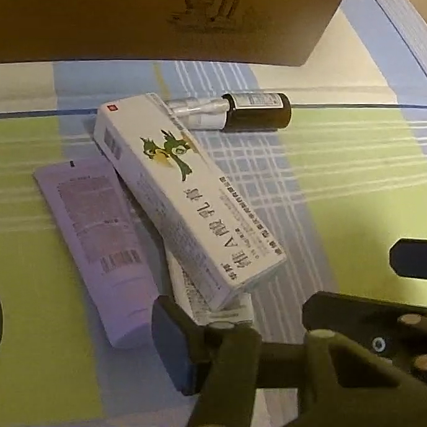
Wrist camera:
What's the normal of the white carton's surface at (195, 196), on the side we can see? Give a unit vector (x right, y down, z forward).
x=0.33, y=-0.59, z=-0.74
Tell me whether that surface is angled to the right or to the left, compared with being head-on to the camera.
right
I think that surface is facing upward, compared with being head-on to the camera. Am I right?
yes
